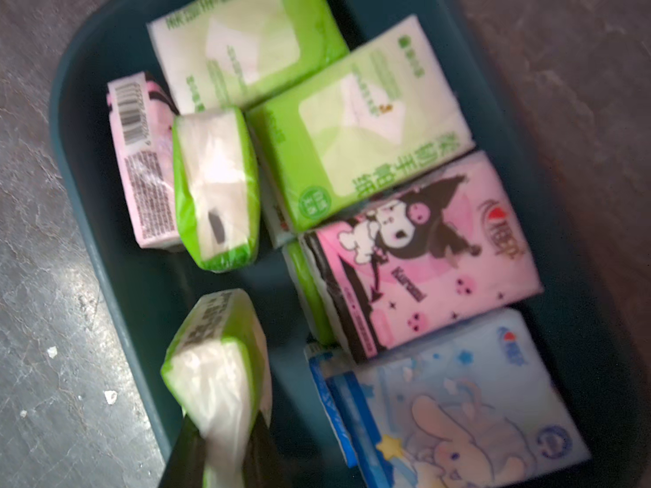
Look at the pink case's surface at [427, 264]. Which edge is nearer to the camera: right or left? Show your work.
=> Normal (right, down, forward): (0.20, -0.05, -0.98)
Result: Left
